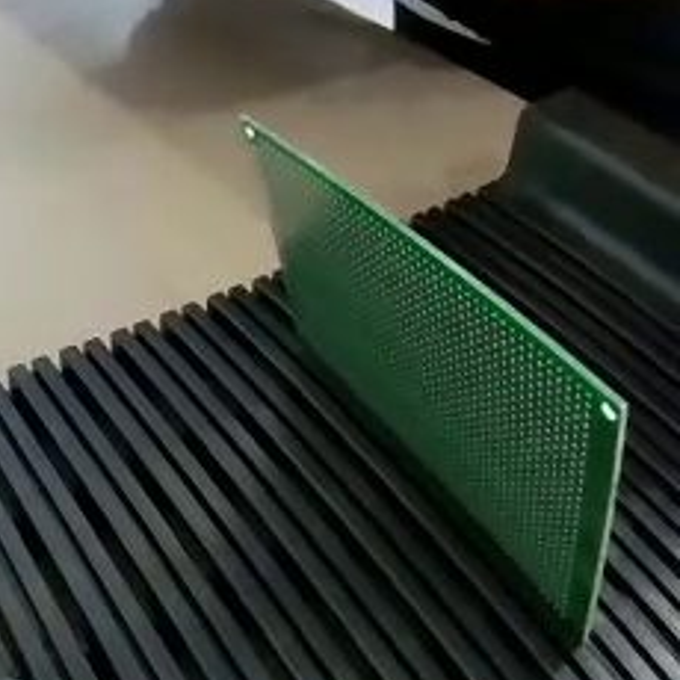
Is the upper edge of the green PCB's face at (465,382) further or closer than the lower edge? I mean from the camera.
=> Closer
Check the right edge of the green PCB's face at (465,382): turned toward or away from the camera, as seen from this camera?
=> Toward
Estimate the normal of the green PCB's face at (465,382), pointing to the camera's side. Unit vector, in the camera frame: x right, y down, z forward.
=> x=-0.80, y=0.51, z=-0.32
